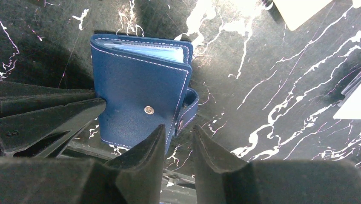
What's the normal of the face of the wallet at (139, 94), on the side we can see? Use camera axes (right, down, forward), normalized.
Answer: [-0.06, 0.60, -0.80]
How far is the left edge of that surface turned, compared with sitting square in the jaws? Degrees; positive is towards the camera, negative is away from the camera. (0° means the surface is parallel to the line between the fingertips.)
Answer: -4
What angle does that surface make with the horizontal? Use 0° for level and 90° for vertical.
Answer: 9 deg.
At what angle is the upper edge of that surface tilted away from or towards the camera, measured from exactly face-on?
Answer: 36 deg towards the camera.
